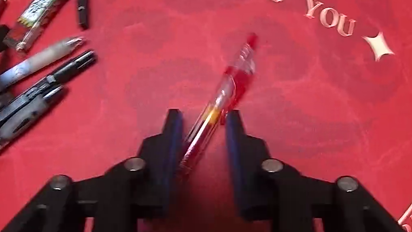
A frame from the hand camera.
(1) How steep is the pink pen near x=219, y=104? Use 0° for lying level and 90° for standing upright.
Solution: 1°
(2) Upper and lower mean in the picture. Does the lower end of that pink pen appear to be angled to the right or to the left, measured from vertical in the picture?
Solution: to the left
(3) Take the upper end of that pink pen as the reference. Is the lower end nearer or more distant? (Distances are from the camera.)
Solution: nearer
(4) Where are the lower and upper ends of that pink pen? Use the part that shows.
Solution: x=177, y=171 and x=259, y=36
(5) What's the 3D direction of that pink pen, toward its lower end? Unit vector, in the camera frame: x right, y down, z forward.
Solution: [-0.51, 0.83, -0.22]
